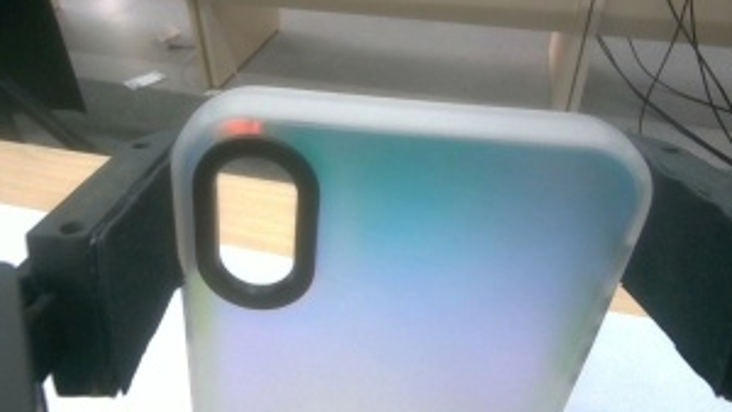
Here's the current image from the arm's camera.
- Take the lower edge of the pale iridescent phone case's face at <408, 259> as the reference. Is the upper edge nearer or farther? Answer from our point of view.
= Nearer
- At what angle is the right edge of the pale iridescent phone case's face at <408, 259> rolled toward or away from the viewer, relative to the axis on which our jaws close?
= Toward by 2 deg
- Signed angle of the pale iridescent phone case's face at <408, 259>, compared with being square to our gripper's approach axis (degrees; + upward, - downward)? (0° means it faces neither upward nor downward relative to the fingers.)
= -6
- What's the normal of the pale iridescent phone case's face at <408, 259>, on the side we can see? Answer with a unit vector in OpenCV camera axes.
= x=0.01, y=0.54, z=-0.84
